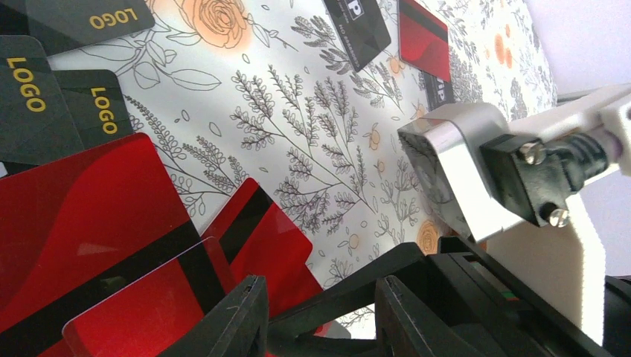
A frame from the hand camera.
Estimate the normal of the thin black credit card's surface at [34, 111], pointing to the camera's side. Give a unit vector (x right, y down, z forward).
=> [0.70, -0.07, -0.71]
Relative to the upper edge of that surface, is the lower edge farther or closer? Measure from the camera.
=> closer
